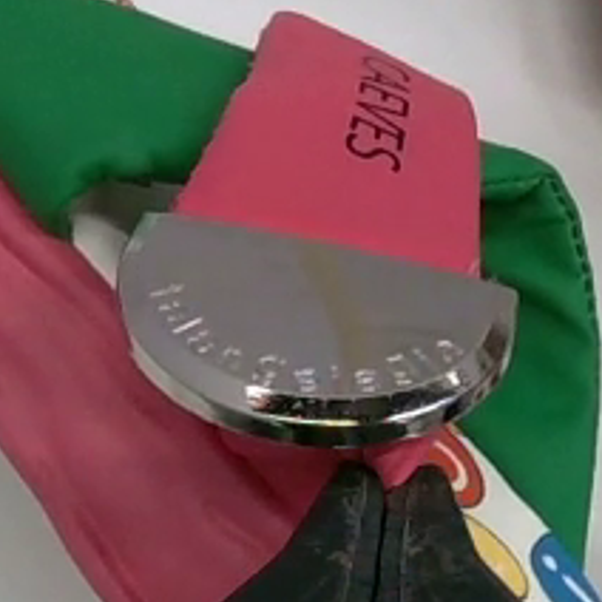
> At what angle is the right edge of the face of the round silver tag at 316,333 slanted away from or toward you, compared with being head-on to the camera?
8 degrees away from me
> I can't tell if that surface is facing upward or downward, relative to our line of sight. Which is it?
Upward
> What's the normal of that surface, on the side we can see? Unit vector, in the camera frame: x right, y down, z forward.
x=0.08, y=-0.80, z=-0.60
